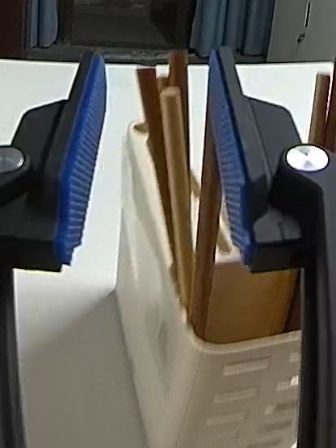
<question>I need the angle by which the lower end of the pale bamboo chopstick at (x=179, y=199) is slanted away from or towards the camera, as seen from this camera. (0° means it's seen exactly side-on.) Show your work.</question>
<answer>Ends: lower (x=187, y=309); upper (x=171, y=87)
Axis, upper to lower (right, down, forward): x=0.07, y=0.84, z=0.53
Result: 31° away</answer>
